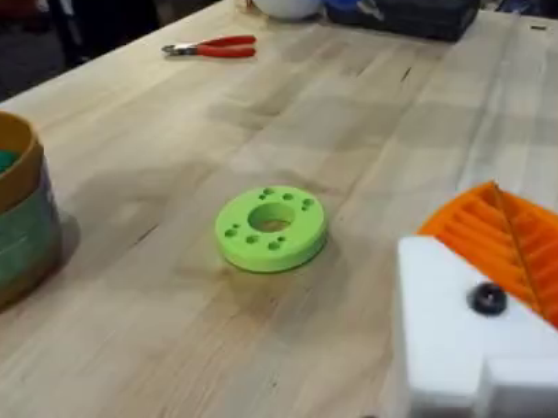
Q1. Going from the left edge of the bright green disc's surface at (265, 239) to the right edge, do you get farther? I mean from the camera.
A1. No

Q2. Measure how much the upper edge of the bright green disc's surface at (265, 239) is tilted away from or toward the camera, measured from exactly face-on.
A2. 47 deg away from the camera

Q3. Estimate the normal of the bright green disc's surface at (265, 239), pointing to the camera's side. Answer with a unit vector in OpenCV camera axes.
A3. x=-0.10, y=-0.76, z=-0.64

